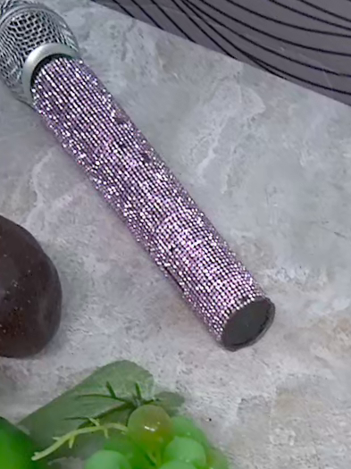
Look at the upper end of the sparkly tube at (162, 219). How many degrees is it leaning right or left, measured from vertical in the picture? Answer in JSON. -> {"direction": "left", "degrees": 37}
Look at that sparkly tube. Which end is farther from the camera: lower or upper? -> the upper end
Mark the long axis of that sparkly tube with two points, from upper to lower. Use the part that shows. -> (43, 63) and (254, 340)
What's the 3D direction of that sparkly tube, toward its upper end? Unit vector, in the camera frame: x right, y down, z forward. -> [-0.50, -0.60, 0.62]
